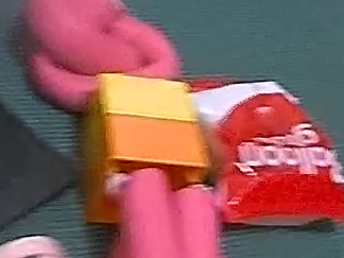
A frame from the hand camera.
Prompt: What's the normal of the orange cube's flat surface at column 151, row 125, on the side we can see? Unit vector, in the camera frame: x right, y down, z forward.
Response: x=0.32, y=-0.68, z=-0.66

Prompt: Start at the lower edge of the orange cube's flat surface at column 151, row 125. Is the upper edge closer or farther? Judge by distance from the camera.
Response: Farther.

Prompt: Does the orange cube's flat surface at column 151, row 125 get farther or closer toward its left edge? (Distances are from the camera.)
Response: Closer.

